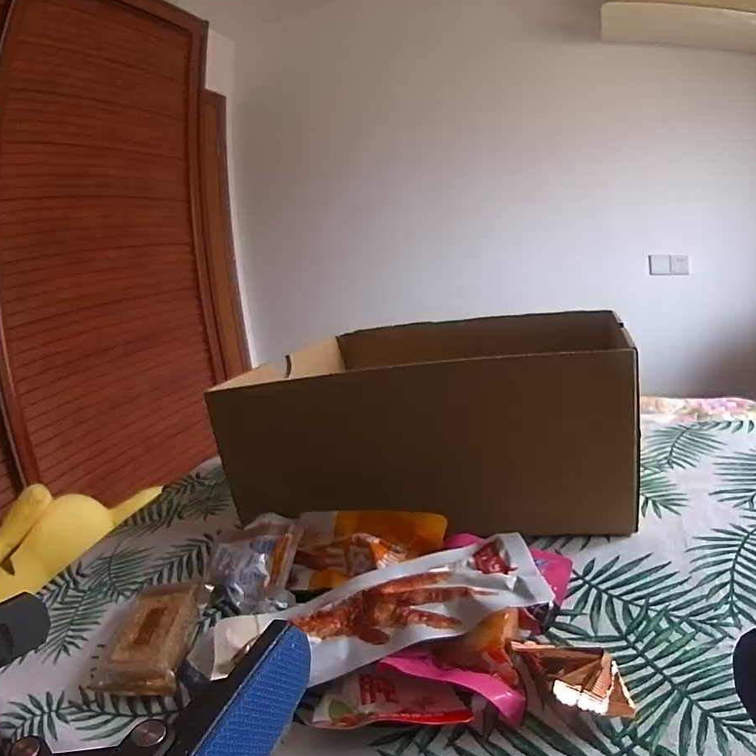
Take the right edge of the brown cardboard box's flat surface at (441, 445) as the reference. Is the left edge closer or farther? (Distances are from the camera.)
Farther

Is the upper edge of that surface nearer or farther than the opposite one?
Nearer

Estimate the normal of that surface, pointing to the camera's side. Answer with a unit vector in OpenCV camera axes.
x=-0.33, y=0.27, z=-0.91

